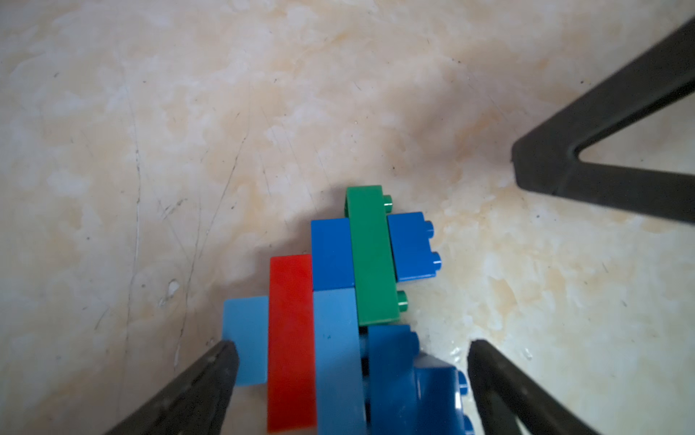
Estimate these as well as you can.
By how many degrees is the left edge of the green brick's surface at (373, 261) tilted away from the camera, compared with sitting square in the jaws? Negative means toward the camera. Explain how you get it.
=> Normal (right, down, forward): x=0.03, y=-0.37, z=-0.93
Line between the fingertips: x=1.00, y=0.00, z=-0.01
Result: -3
